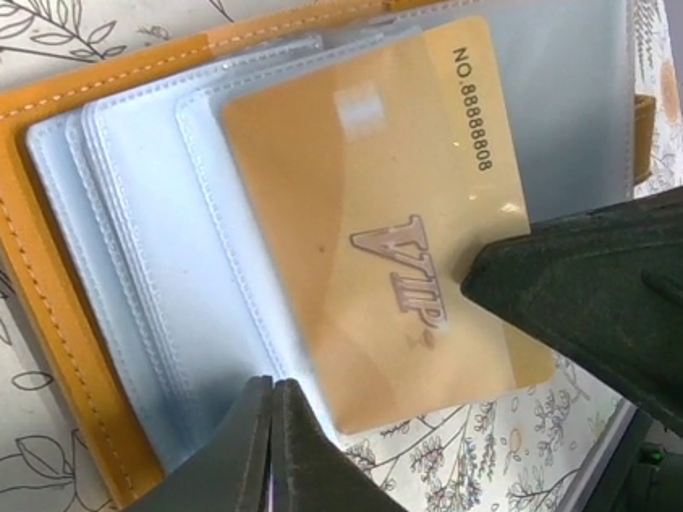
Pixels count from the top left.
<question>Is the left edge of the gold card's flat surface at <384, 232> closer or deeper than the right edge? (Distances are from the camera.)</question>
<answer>Closer.</answer>
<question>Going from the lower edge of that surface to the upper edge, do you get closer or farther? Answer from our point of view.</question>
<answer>Closer.</answer>
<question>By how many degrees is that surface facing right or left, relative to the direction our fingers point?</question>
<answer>Right by 2 deg.</answer>
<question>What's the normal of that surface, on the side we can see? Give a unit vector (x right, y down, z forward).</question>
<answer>[0.11, 0.37, -0.92]</answer>
